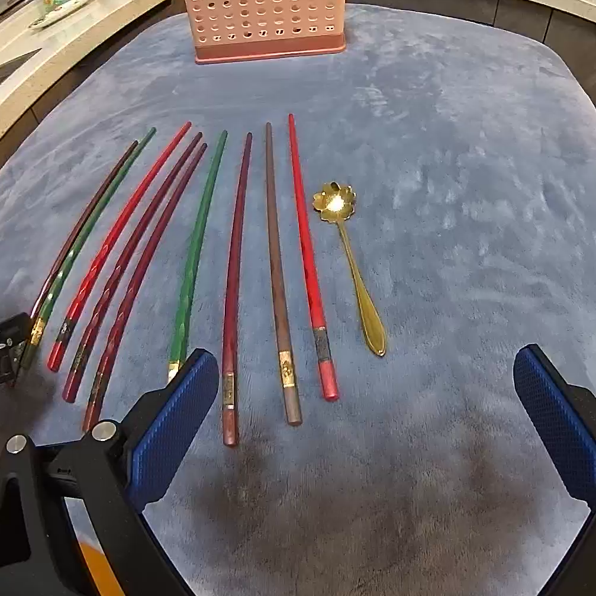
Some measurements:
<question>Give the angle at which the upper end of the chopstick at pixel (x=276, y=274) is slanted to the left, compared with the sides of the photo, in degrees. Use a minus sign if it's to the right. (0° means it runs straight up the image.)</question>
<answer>5</answer>
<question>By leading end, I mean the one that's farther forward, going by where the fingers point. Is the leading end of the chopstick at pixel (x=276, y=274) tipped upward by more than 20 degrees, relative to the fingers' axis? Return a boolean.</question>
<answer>true</answer>
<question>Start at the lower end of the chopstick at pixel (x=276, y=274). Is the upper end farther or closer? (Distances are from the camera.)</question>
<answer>farther</answer>
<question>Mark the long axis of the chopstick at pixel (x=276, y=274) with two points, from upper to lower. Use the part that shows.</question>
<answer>(x=268, y=122) and (x=295, y=425)</answer>
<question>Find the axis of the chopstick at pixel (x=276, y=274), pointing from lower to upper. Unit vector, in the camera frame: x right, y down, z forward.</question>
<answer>(-0.11, -0.87, 0.47)</answer>
